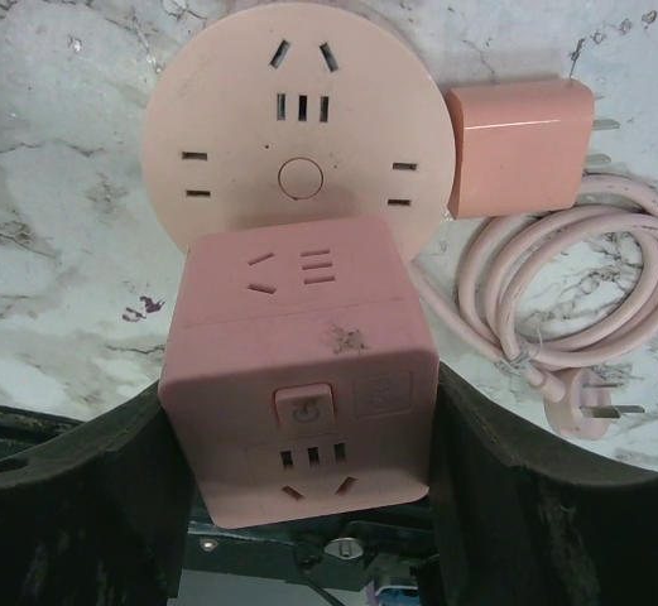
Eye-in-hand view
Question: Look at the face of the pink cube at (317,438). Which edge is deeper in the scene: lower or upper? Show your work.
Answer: Normal (right, down, forward): (0.12, 0.57, -0.81)
Result: The lower edge

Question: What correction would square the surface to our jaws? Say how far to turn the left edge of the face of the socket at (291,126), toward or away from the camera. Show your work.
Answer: Normal (right, down, forward): (0.03, 0.61, -0.79)
Line between the fingertips: (1.00, -0.02, -0.04)
Result: Turn it away from the camera by 3°

